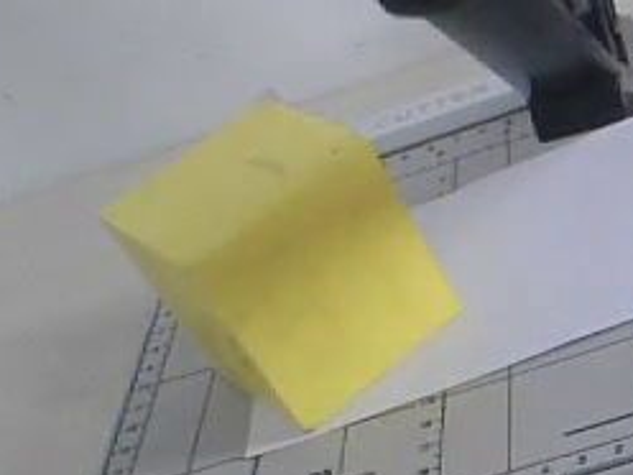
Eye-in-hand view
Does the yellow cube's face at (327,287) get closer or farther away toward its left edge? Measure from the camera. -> Closer
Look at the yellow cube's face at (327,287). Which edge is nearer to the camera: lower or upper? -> Upper
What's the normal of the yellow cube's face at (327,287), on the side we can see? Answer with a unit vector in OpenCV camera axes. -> (0.45, 0.22, -0.87)
